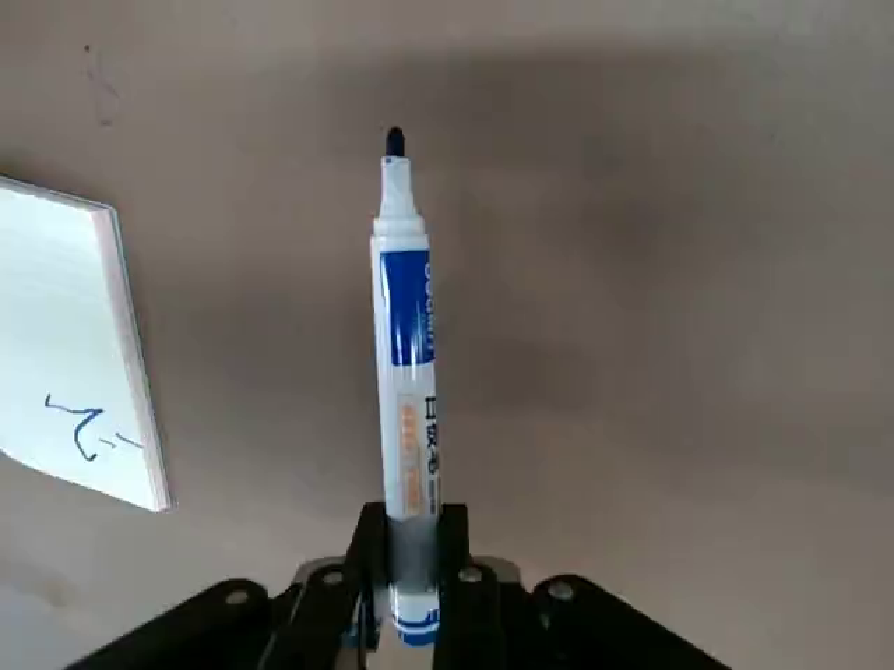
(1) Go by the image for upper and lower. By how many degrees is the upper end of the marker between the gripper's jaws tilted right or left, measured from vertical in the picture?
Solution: 2° left
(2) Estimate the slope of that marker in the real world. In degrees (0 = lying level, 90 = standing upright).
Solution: 17°
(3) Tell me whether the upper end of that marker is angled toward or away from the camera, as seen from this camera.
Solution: toward
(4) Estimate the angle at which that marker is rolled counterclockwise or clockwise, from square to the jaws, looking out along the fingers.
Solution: 1° counterclockwise
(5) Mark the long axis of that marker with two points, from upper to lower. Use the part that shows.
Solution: 399,127 and 416,645
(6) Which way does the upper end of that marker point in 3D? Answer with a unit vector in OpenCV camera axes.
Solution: [-0.02, -0.98, -0.17]
